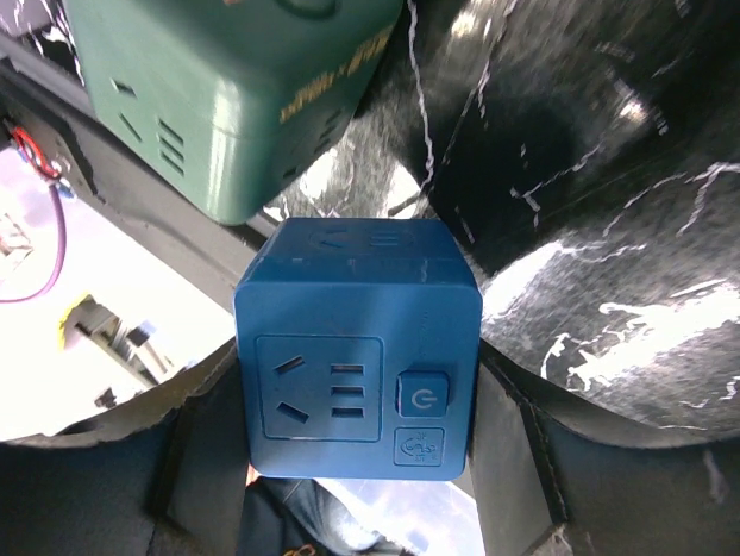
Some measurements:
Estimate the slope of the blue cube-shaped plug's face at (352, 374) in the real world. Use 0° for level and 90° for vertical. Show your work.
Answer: Normal (right, down, forward): [-0.05, 0.34, -0.94]
Up: [-0.56, 0.66, -0.50]
Result: 44°
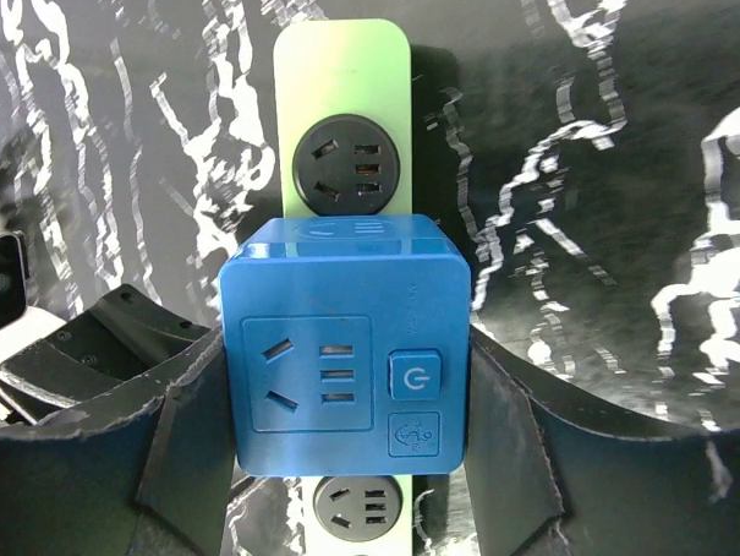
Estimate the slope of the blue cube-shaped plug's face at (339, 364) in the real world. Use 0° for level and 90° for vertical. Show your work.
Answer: Normal (right, down, forward): [-0.01, 0.26, -0.97]
Up: [-0.48, 0.23, -0.85]
Result: 28°
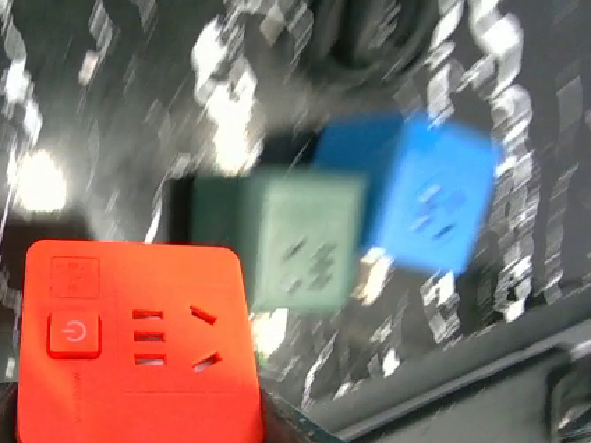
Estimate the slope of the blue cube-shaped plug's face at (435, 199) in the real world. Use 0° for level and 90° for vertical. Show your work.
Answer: Normal (right, down, forward): [0.58, 0.08, -0.81]
Up: [0.58, 0.10, -0.81]
Result: 1°
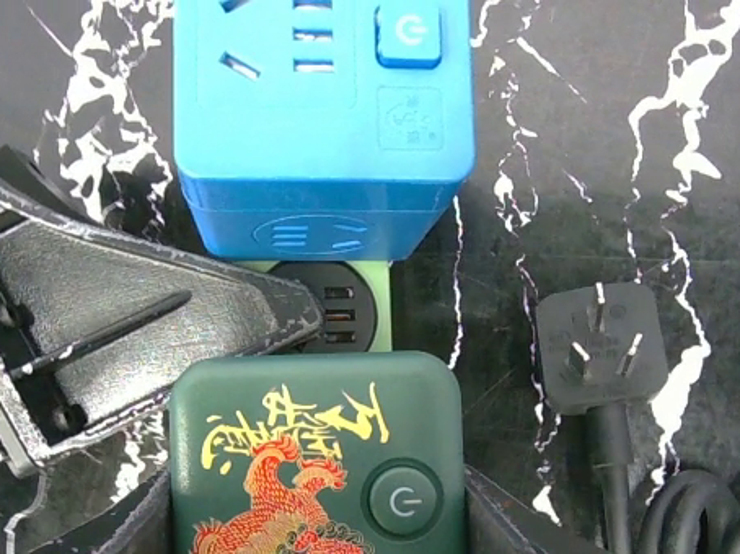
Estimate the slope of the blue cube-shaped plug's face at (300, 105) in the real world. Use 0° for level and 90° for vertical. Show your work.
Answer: Normal (right, down, forward): [-0.02, -0.18, -0.98]
Up: [-0.22, -0.20, -0.96]
Result: 12°
